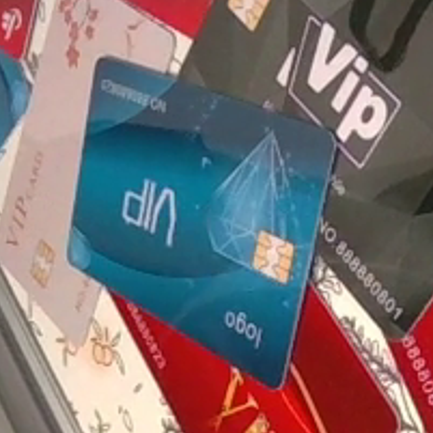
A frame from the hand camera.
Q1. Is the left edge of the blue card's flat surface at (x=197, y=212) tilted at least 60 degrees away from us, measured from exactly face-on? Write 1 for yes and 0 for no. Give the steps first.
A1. Normal (right, down, forward): x=-0.77, y=-0.01, z=-0.64
Result: 0

